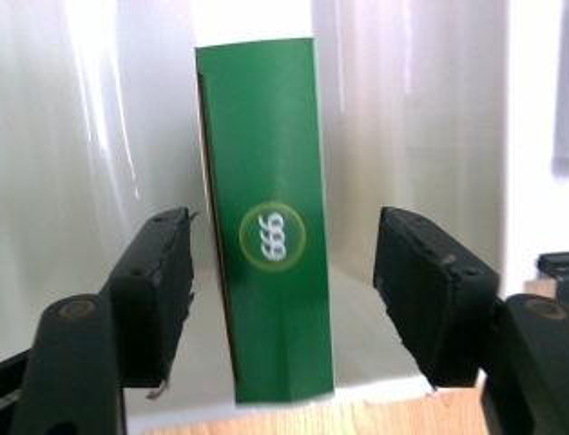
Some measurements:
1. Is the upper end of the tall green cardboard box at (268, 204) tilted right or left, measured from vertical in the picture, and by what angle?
6° left.
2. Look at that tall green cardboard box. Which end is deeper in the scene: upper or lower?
Lower.
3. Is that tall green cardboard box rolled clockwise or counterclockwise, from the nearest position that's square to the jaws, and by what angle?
7° counterclockwise.
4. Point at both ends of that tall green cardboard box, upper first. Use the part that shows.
(246, 1) and (289, 401)
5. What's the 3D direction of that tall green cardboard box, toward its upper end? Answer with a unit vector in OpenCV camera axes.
(-0.10, -0.98, -0.17)
